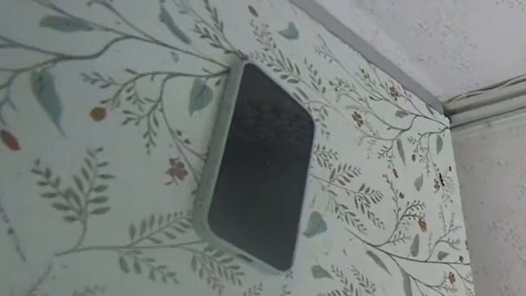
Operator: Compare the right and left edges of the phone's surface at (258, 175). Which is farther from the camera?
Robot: the right edge
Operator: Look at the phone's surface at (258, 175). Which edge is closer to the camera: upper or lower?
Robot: the lower edge
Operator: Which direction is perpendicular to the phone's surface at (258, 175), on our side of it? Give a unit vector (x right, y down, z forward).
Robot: [0.73, -0.28, -0.62]
